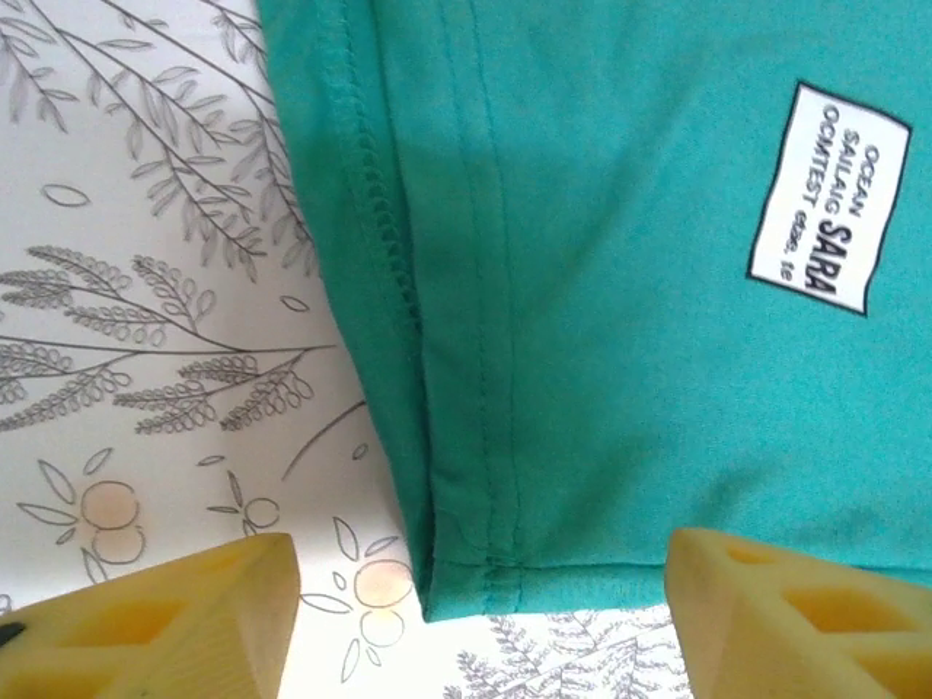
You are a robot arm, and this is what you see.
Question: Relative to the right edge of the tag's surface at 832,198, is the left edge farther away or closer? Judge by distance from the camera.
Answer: Closer.

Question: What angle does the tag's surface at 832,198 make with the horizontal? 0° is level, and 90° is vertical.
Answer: 2 degrees.

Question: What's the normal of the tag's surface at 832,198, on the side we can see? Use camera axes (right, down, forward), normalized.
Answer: [0.17, 0.04, -0.98]

